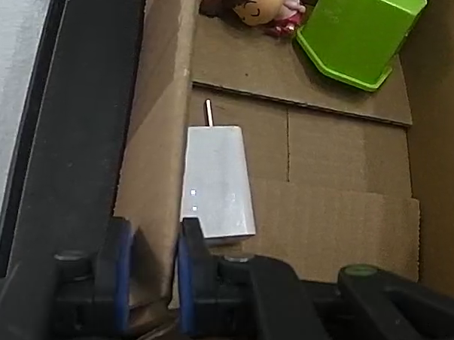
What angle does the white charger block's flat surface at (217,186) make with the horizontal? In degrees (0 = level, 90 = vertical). 4°.
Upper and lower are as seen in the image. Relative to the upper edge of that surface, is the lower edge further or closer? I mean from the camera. Closer.
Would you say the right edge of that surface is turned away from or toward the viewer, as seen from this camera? Away from the viewer.
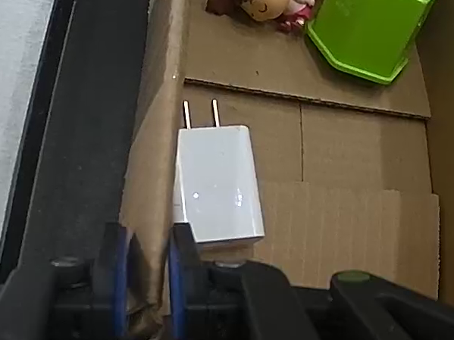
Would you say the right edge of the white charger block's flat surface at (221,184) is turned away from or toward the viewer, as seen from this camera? Away from the viewer.
